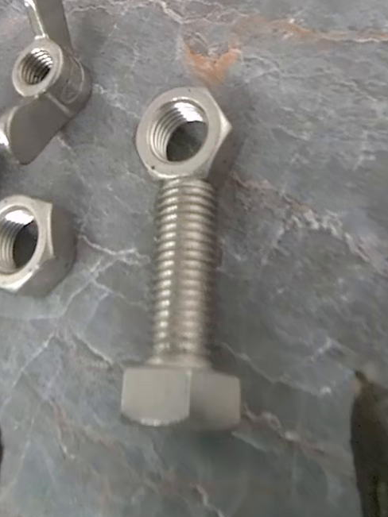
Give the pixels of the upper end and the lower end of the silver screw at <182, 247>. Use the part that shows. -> <181, 87> and <183, 429>
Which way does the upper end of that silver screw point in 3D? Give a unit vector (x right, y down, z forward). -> (-0.01, -0.94, 0.34)
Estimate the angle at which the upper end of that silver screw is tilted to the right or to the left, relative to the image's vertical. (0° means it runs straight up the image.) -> 0 degrees
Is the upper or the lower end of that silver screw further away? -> The upper end
